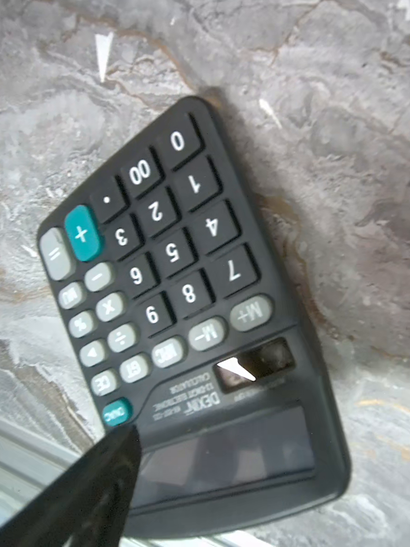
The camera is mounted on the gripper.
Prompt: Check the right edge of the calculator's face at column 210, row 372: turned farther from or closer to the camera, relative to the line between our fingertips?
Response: Closer to the camera.

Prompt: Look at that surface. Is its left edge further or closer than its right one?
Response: Further.

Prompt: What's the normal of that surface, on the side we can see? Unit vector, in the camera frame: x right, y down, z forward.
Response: (-0.52, 0.06, -0.85)

